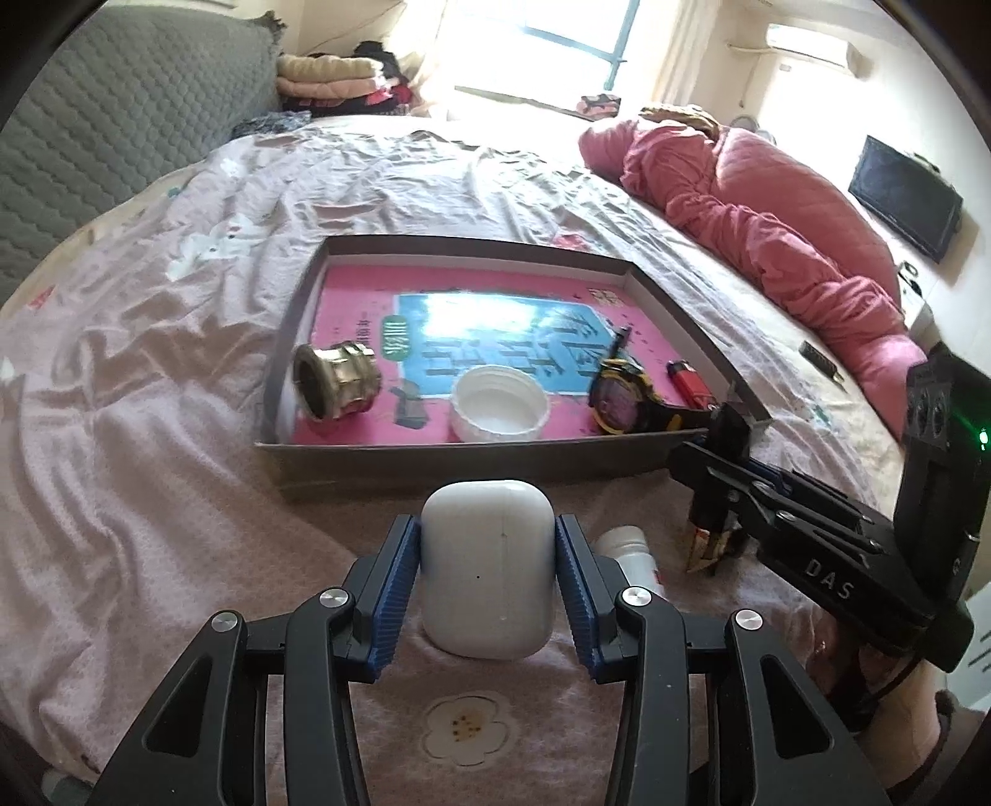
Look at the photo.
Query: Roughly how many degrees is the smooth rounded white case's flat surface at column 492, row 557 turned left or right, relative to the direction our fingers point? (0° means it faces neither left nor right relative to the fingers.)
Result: 3 deg left
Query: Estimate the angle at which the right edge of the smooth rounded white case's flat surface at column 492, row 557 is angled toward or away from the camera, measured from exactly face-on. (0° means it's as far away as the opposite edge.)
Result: 1 deg toward
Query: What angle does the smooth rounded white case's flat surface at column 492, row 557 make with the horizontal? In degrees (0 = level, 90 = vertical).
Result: 22 deg
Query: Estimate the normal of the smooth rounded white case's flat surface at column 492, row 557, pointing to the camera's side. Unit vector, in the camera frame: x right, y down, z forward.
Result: x=-0.01, y=-0.45, z=-0.89
